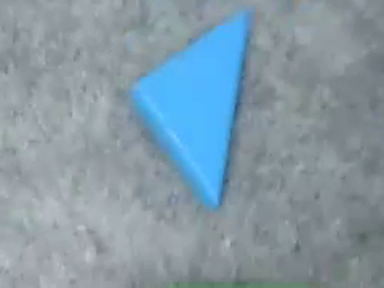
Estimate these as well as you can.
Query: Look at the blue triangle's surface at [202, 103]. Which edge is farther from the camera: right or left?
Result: the right edge
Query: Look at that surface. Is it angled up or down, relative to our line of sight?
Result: up
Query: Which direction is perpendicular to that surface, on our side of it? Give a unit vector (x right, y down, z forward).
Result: [0.23, -0.28, -0.93]
